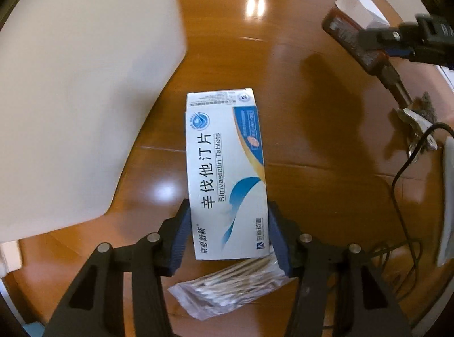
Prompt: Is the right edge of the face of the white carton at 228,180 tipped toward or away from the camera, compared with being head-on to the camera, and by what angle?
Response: 0°

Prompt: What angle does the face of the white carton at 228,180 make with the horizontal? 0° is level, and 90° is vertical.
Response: 1°

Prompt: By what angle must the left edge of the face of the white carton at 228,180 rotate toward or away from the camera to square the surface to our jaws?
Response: turn it toward the camera by 2°

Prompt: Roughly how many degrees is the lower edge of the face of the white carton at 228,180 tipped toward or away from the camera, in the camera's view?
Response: toward by 2°

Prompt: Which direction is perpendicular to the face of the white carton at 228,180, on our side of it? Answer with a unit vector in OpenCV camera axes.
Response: [-0.01, -0.10, -0.99]

